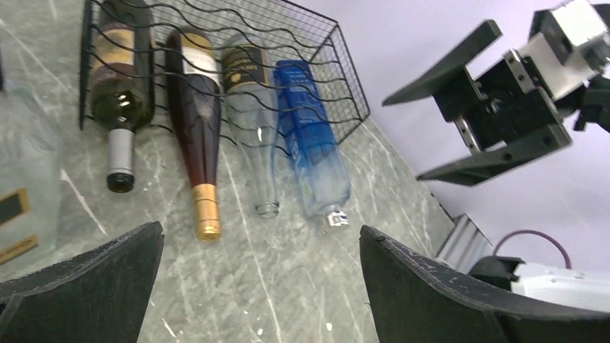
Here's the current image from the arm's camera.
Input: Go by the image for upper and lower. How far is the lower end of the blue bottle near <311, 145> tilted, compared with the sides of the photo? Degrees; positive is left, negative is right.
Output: -17
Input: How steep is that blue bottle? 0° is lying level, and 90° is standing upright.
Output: 1°.
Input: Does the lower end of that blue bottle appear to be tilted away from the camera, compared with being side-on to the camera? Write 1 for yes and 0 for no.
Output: 0
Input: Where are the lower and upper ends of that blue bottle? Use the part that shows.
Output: <336, 227> and <285, 59>
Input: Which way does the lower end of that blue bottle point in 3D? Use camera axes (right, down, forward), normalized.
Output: x=0.24, y=0.86, z=-0.44
